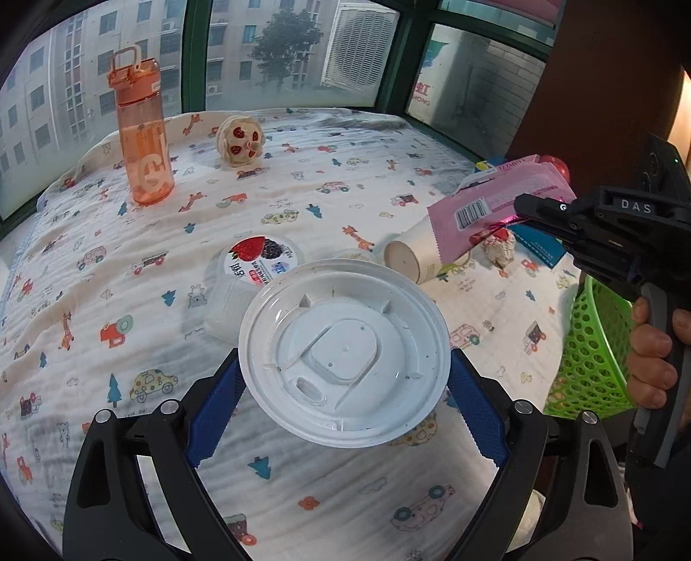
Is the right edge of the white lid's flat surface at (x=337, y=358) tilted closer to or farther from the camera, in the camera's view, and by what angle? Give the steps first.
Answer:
Normal (right, down, forward): x=0.11, y=-0.56, z=-0.82
Result: Farther by 5 deg.
